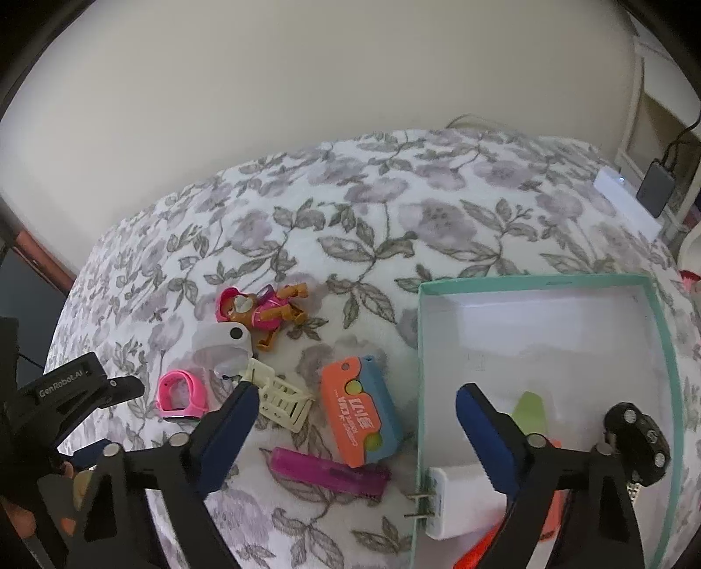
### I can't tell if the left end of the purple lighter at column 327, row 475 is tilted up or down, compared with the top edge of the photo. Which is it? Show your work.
Ends: left column 268, row 457; right column 388, row 488
Result: Up.

